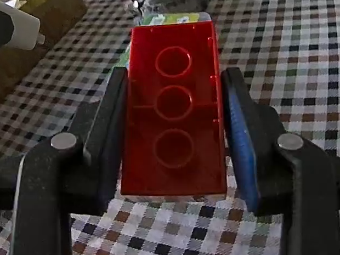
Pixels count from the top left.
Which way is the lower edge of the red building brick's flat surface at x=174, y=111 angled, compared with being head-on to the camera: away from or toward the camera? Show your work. Normal (right, down, forward): (-0.09, -0.24, -0.97)
Result: toward the camera
